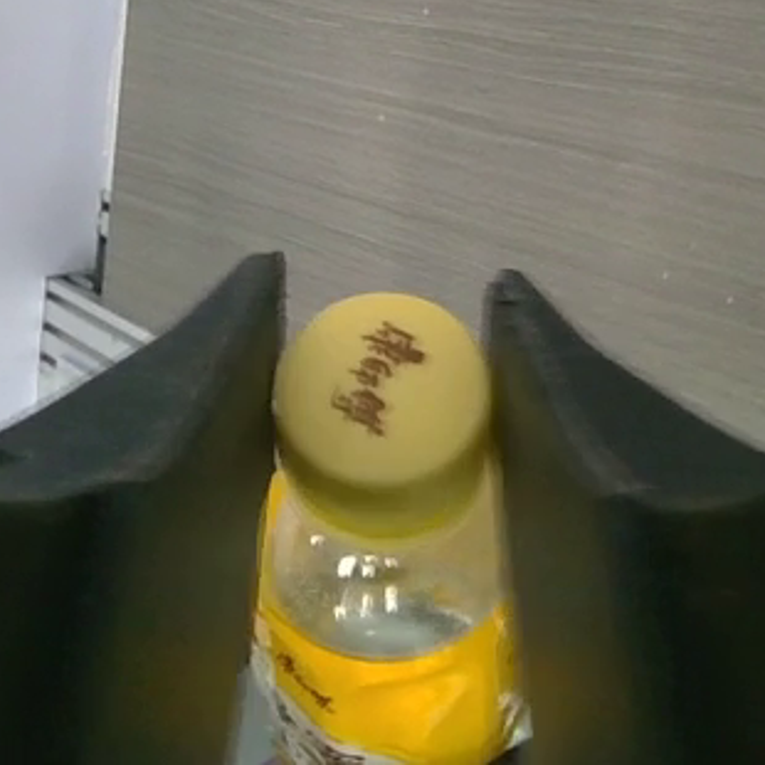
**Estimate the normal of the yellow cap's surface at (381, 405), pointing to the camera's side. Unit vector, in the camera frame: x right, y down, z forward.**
x=-0.02, y=-0.45, z=-0.89

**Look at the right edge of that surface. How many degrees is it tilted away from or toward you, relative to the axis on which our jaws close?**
toward by 1°

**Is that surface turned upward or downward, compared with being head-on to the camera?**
up

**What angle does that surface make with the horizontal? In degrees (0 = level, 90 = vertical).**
56°

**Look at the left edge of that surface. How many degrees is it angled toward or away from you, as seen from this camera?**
away by 1°

